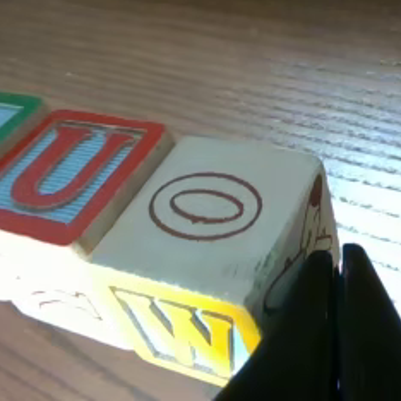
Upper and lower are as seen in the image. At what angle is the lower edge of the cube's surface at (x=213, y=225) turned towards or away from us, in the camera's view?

43° towards us

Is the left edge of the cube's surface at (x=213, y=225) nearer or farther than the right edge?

farther

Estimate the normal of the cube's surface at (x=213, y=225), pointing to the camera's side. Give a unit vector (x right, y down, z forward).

x=-0.22, y=-0.69, z=-0.69

